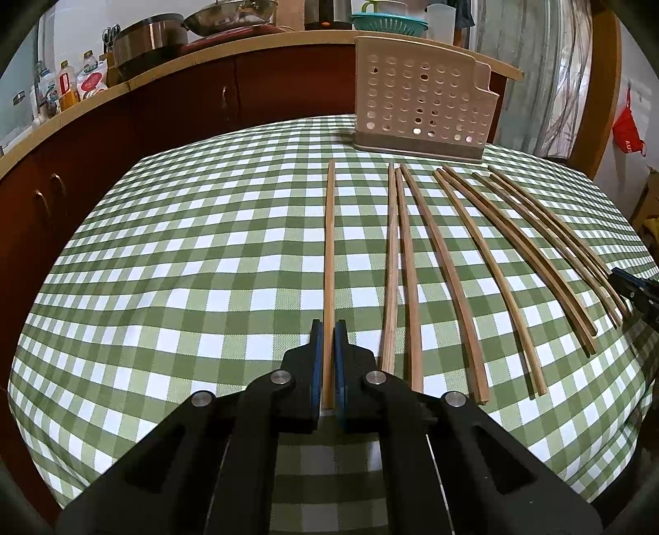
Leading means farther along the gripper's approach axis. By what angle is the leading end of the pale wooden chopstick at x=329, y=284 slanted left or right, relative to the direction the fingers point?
Right by 1°
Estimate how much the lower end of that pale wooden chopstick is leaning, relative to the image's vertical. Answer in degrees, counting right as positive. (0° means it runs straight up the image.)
-1
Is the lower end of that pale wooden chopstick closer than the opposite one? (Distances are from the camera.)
Yes
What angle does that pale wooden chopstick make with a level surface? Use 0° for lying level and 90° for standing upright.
0°
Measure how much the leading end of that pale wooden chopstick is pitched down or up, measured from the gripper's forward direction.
Up by 33°
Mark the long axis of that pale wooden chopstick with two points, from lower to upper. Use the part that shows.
x=327, y=408 and x=330, y=159
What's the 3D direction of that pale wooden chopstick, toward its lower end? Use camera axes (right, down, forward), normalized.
(-0.01, 0.75, -0.66)
